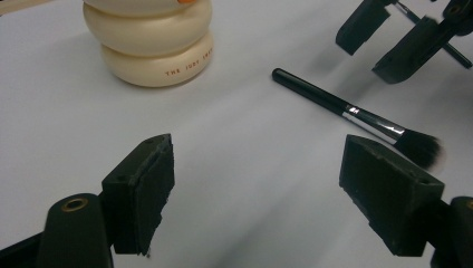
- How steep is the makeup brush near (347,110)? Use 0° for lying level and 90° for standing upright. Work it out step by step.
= Ends: left (272,72); right (440,158)
Axis, right to left (right, down, forward): x=-0.79, y=-0.51, z=0.34
Up: x=0.04, y=-0.59, z=-0.81
Result: 0 degrees
